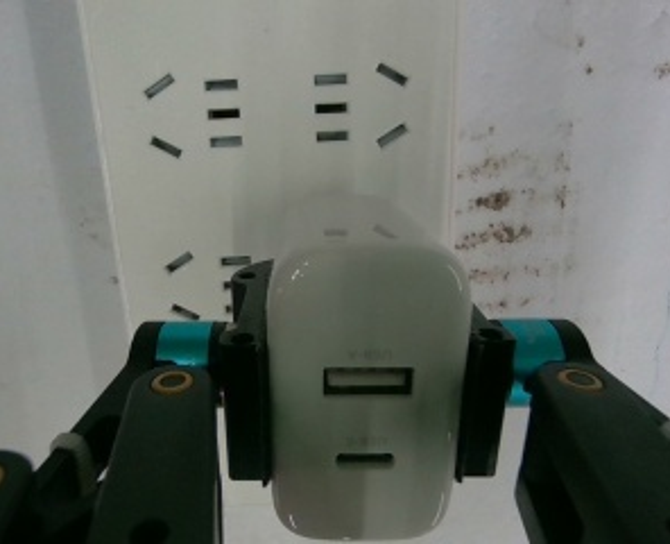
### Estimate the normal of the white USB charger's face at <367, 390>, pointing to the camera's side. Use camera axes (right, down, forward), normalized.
x=0.08, y=0.31, z=-0.95

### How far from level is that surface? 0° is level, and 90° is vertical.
2 degrees

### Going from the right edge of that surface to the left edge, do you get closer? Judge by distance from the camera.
Yes

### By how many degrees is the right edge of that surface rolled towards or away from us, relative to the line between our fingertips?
0 degrees

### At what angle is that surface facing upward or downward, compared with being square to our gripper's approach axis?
0 degrees

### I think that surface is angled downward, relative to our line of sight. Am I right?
Yes

